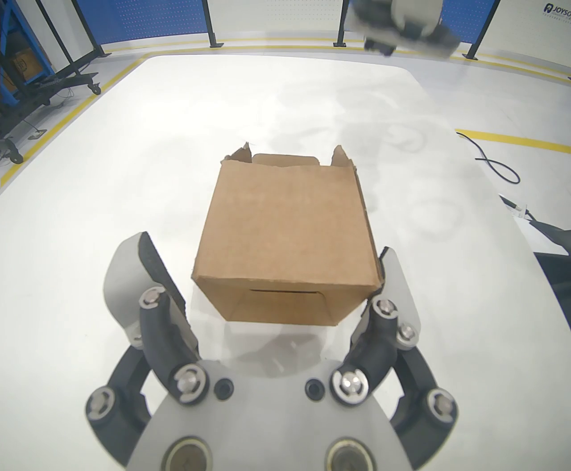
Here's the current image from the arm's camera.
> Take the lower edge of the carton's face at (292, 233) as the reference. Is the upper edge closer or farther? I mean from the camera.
Farther
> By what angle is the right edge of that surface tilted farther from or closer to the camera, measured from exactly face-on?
Farther by 5°
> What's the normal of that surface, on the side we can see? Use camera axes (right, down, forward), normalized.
x=0.04, y=-0.58, z=-0.81
